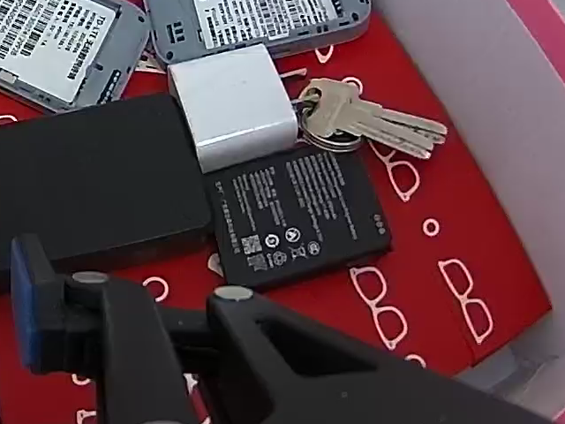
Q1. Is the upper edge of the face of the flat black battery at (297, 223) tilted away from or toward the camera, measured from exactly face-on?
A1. away from the camera

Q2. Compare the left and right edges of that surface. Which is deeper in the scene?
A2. the right edge

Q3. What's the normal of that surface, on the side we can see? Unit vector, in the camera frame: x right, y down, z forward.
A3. x=0.11, y=-0.41, z=-0.91

